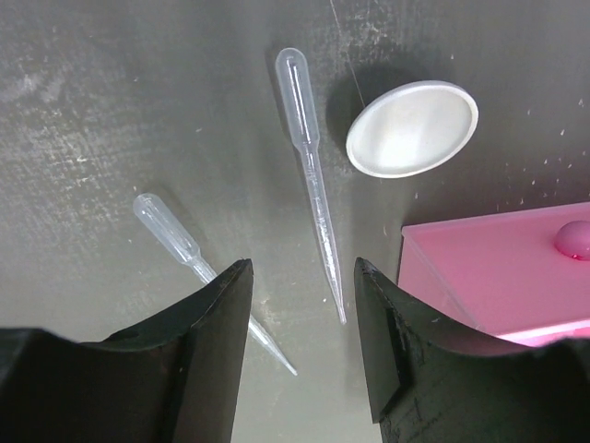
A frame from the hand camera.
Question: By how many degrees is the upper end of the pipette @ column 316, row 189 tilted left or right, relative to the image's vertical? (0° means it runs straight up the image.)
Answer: Left by 11 deg

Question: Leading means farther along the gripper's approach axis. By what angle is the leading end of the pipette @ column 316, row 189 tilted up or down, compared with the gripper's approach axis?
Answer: Up by 74 deg

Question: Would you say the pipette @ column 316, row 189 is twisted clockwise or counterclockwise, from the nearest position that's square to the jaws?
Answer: Counterclockwise

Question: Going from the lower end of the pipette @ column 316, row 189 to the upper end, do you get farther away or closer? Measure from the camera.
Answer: Closer

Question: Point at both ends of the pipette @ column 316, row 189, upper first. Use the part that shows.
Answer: column 287, row 48 and column 343, row 323

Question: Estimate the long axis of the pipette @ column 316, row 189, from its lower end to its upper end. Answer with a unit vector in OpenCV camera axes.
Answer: x=-0.21, y=-0.81, z=-0.54

